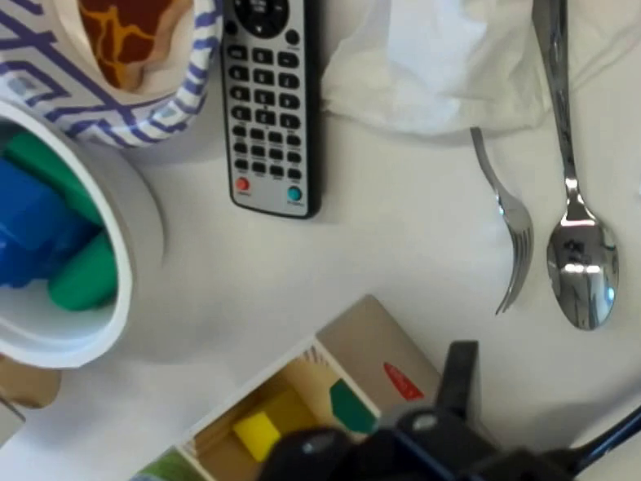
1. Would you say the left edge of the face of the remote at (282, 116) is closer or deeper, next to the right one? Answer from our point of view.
Deeper.
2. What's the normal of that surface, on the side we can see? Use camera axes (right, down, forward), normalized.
(-0.51, 0.28, -0.81)
